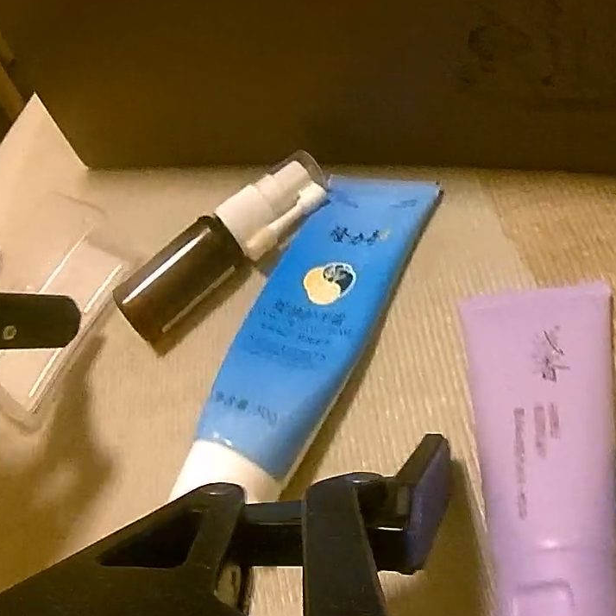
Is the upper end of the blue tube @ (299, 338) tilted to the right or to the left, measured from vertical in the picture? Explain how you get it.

Ends: upper (402, 162); lower (209, 519)
Result: right

